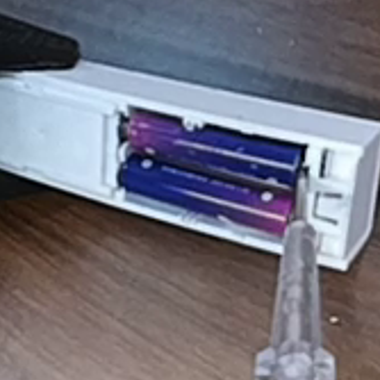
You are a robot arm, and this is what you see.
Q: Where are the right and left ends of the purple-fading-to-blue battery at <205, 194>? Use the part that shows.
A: <291, 217> and <120, 170>
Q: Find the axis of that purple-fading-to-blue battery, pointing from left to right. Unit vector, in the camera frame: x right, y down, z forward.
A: x=0.88, y=0.24, z=-0.40
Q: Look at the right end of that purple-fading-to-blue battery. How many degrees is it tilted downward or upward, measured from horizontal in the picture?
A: 15 deg down
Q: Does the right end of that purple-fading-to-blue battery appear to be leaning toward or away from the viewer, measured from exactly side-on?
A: toward
